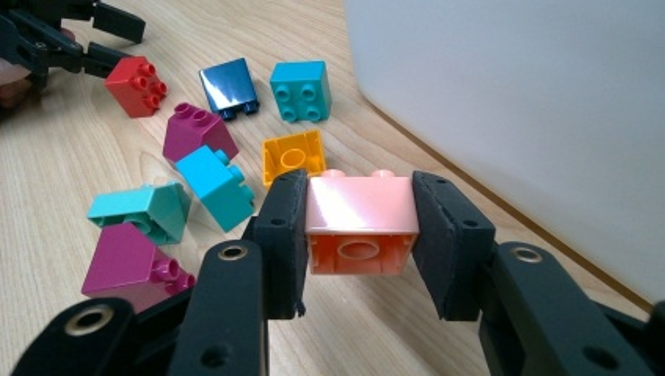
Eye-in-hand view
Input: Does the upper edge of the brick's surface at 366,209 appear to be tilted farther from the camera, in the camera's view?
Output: yes
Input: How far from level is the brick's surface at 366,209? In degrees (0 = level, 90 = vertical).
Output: 10 deg
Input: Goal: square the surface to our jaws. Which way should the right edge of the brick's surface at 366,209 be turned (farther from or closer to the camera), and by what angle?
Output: 0 deg
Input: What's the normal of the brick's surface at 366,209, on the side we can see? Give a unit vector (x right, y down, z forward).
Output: x=0.02, y=-0.61, z=-0.79
